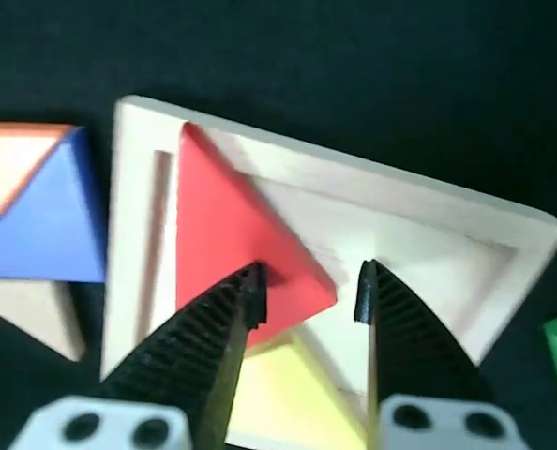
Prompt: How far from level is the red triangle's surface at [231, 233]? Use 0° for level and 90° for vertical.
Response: 5 deg

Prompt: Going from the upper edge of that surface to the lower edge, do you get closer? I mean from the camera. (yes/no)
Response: no

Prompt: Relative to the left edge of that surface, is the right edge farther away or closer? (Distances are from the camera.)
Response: closer

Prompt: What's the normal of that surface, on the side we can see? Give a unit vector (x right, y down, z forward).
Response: [-0.11, 0.55, -0.83]

